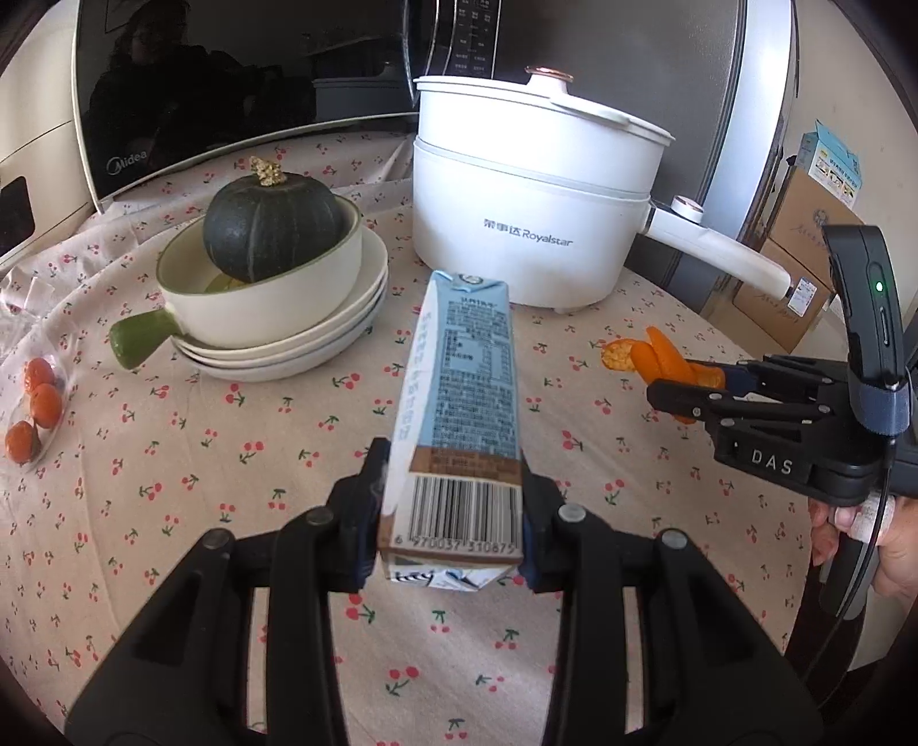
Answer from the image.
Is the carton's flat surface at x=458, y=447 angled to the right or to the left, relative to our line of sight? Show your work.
Normal (right, down, forward): (0.19, -0.65, -0.74)
Result: Right
